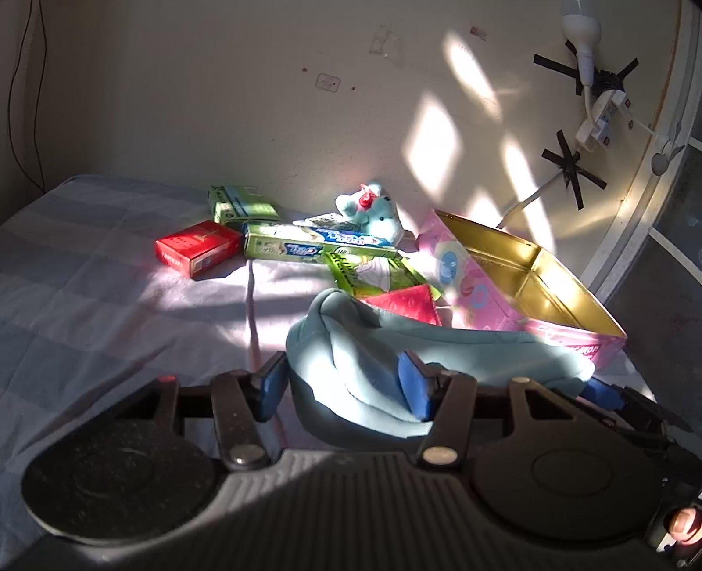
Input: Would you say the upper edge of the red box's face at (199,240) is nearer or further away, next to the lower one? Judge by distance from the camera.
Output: further away
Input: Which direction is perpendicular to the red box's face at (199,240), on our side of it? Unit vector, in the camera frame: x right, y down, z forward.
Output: (0.28, -0.81, -0.51)
